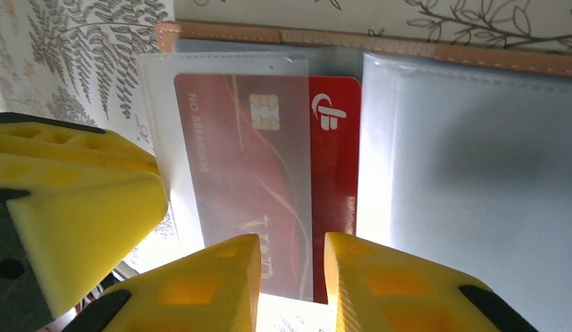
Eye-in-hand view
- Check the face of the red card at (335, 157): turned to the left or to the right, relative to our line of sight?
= Left.
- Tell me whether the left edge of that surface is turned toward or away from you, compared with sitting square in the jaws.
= Away.
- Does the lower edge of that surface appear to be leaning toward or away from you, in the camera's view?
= Away.
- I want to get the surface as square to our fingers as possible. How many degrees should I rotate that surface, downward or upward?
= Turn it down by 2 deg.
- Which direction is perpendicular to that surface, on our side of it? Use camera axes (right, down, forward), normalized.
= (-0.32, 0.49, -0.81)
